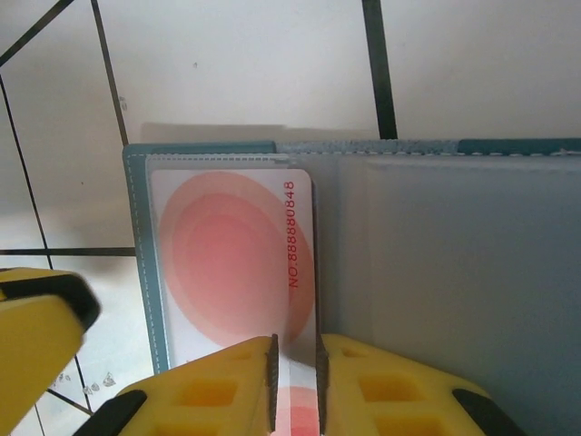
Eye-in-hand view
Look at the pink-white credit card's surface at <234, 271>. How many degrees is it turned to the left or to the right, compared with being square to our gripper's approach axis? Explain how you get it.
Normal (right, down, forward): (-0.51, 0.20, -0.84)
Fingers: (0.00, -0.44, 0.90)
Result: to the left by 31 degrees
